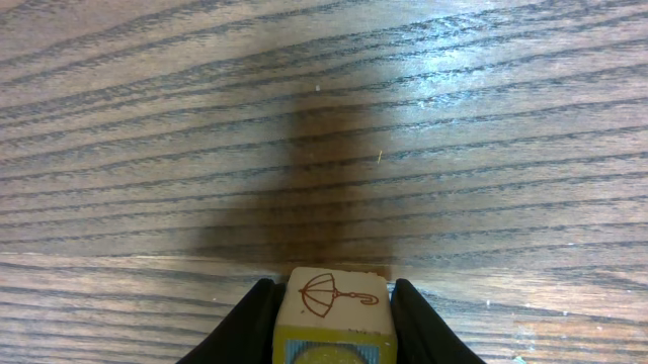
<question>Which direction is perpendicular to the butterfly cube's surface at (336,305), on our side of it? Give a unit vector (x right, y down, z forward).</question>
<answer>x=0.07, y=-0.96, z=-0.29</answer>
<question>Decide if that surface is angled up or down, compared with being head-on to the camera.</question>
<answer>Up</answer>
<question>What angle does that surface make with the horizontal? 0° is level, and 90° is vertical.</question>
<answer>85°</answer>
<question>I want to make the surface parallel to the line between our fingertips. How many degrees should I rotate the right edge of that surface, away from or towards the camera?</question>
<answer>Turn it towards the camera by 3°</answer>
